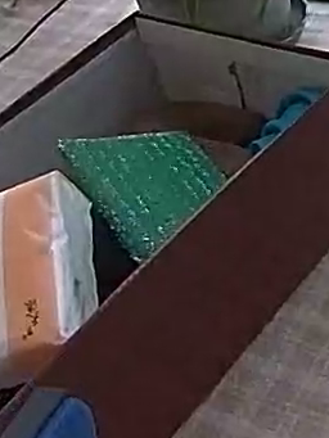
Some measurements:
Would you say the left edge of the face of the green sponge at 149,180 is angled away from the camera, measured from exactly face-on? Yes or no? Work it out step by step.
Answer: Normal (right, down, forward): x=0.14, y=-0.82, z=-0.55
Result: No
